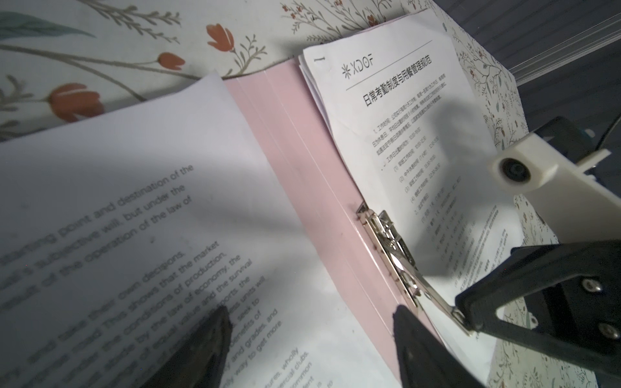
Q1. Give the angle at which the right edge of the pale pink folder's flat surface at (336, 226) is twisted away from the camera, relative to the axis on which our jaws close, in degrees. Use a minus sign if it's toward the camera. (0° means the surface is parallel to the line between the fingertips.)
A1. 33

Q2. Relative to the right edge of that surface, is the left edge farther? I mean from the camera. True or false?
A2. false

